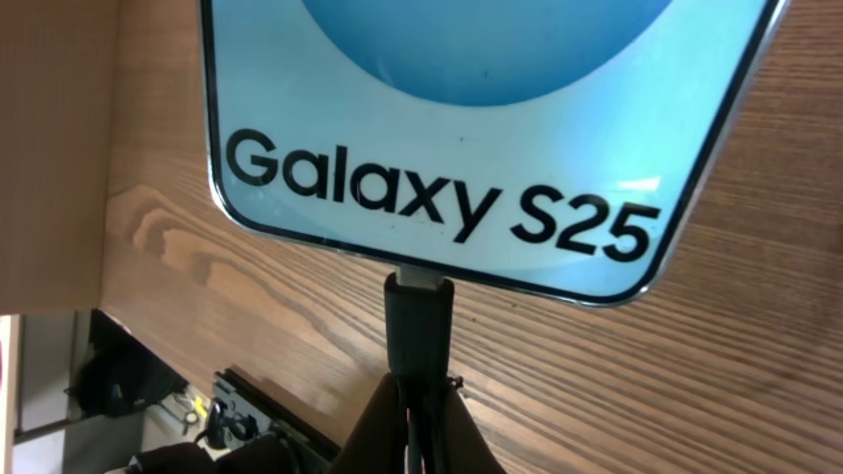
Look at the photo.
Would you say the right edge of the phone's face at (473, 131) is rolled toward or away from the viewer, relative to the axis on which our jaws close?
toward
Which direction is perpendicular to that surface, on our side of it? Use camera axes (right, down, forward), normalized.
x=-0.17, y=0.34, z=-0.92
